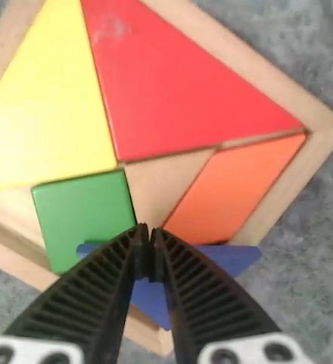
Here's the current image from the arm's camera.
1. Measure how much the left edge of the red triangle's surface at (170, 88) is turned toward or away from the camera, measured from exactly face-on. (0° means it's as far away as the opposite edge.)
toward by 2°
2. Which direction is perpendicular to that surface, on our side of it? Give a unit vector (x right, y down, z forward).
[0.03, 0.25, -0.97]
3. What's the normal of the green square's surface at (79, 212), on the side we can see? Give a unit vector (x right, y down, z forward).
[0.05, 0.27, -0.96]
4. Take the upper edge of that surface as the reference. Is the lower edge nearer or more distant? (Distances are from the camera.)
more distant
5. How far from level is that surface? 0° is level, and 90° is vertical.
1°
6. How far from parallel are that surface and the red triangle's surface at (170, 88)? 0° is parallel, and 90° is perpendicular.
1°
